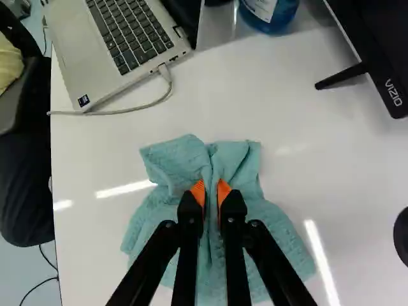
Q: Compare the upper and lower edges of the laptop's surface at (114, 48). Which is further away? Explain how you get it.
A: Normal (right, down, forward): x=-0.13, y=-0.23, z=-0.96
Result: the upper edge
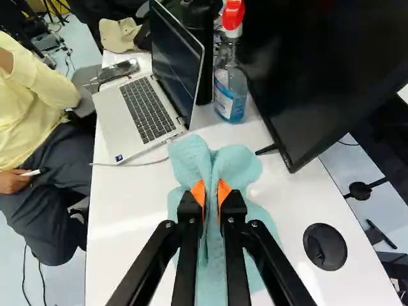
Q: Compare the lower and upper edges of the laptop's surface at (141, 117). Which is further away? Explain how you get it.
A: Normal (right, down, forward): x=-0.08, y=-0.46, z=-0.89
Result: the upper edge
